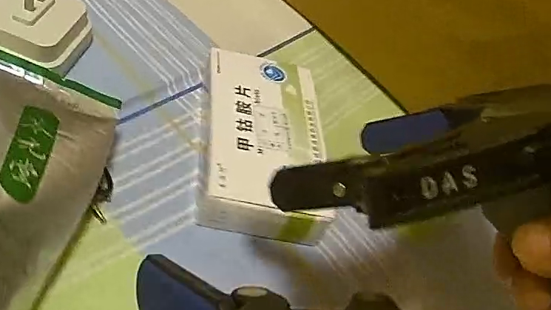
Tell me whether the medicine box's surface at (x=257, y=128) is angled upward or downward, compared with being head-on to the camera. upward
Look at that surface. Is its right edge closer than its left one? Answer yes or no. no
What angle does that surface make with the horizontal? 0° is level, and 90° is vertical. 2°
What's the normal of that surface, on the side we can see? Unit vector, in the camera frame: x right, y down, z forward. (0.35, -0.65, -0.68)
